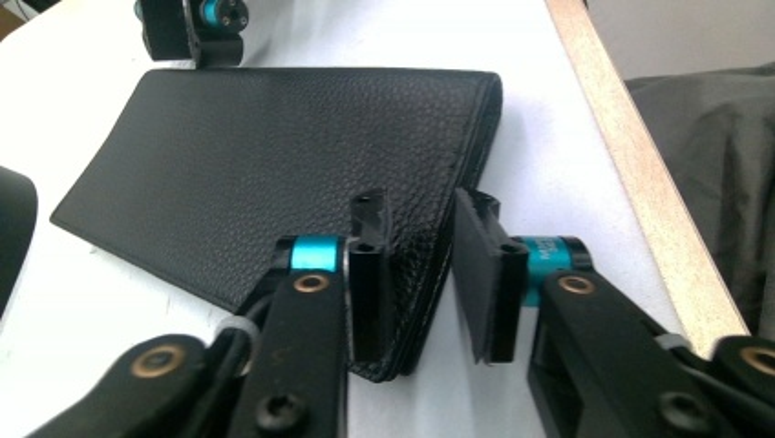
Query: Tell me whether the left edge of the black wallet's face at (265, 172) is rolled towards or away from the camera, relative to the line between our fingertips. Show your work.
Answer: Normal (right, down, forward): [-0.40, -0.37, -0.84]
Line between the fingertips: [1.00, 0.00, 0.00]
Result: Away
